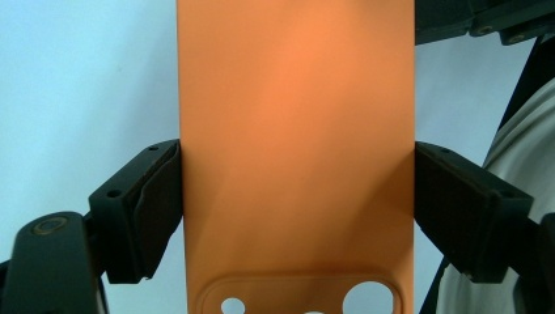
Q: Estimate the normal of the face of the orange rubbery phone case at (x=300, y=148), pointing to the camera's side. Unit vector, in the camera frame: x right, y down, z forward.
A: x=0.02, y=0.04, z=-1.00
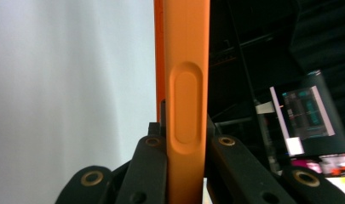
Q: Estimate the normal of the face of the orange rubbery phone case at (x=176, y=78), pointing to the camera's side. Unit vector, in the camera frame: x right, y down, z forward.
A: x=0.02, y=0.25, z=-0.97
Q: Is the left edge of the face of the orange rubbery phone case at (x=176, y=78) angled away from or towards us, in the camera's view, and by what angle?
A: Towards by 2 degrees.
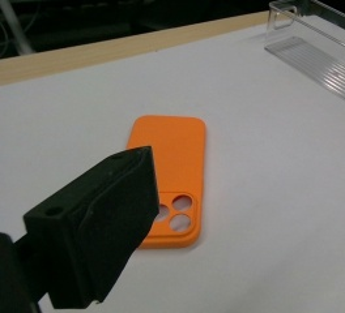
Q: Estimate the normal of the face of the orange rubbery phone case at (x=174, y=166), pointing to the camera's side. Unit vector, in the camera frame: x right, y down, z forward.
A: x=-0.07, y=-0.69, z=-0.72
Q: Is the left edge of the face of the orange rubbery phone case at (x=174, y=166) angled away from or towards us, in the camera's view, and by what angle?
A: Away by 6 degrees.
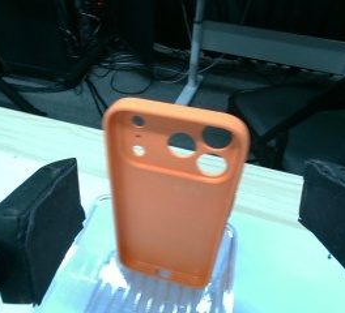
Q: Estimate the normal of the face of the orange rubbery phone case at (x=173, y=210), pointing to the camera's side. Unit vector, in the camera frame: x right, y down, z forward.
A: x=-0.24, y=0.59, z=-0.77
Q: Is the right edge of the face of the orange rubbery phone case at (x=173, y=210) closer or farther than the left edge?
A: Closer.
